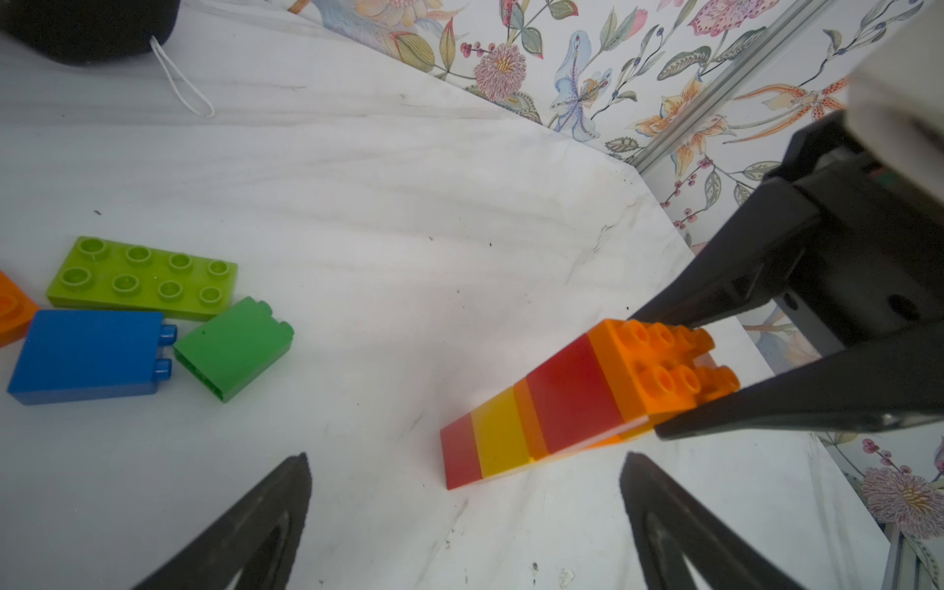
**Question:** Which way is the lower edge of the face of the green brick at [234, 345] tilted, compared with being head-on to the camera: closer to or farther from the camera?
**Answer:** closer to the camera

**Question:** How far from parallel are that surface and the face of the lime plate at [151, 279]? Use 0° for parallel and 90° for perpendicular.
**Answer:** 4 deg

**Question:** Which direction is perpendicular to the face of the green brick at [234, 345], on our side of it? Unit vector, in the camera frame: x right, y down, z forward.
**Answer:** [0.55, -0.48, -0.68]

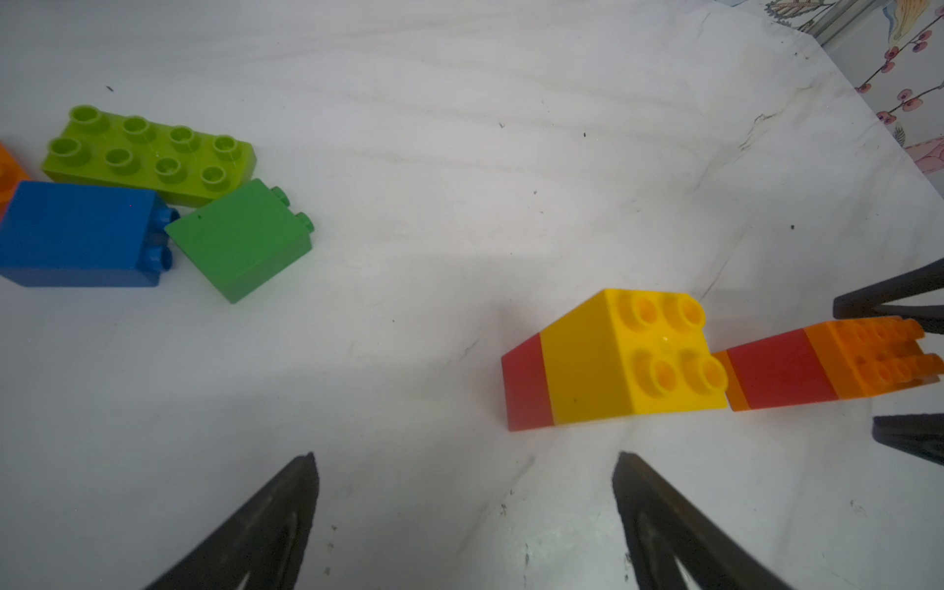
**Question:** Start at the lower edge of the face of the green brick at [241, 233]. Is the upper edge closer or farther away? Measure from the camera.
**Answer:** farther away

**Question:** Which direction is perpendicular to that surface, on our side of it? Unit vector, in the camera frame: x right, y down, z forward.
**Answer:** [0.33, -0.36, -0.87]

